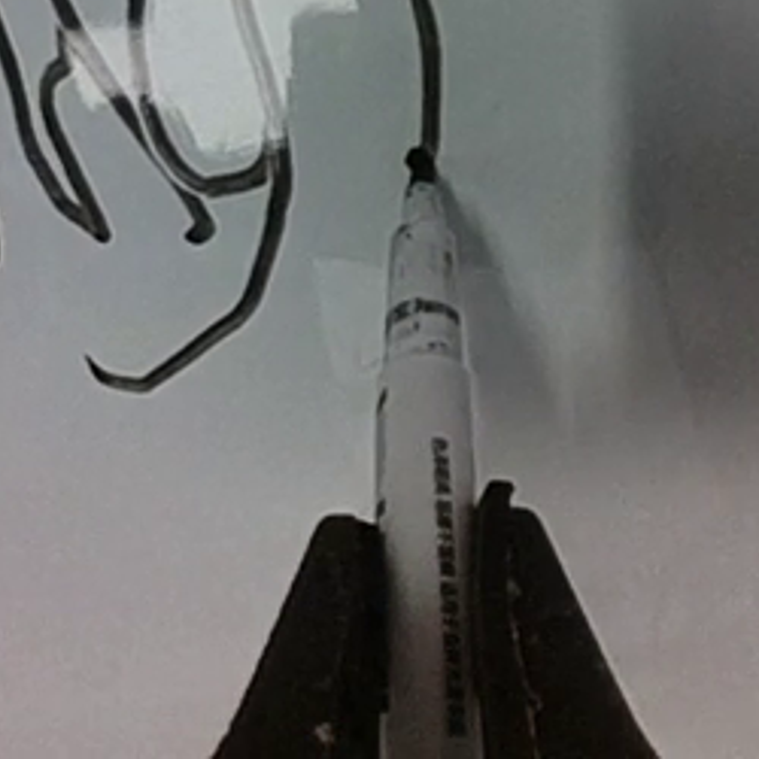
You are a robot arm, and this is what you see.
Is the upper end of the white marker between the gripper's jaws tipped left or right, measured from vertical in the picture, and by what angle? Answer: 0 deg
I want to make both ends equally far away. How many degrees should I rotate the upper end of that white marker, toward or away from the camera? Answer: turn it toward the camera by 49 deg
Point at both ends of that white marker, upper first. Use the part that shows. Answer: (424, 153) and (425, 758)
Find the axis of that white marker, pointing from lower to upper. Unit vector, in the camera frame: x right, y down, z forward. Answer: [0.03, -0.66, 0.75]
